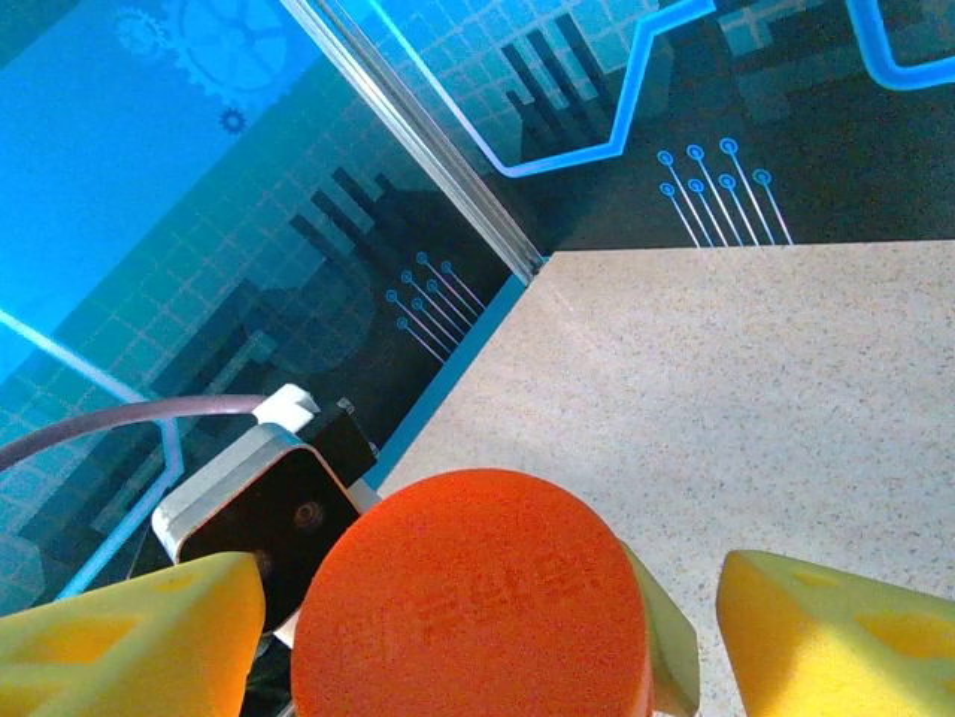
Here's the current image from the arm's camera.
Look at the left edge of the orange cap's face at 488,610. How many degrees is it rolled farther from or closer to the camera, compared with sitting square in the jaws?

farther by 9°

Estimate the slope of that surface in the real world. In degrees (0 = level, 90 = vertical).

28°

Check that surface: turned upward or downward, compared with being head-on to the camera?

up

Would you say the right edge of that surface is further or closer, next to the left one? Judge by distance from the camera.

closer

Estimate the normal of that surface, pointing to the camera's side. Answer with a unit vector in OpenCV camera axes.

[-0.18, -0.73, -0.66]

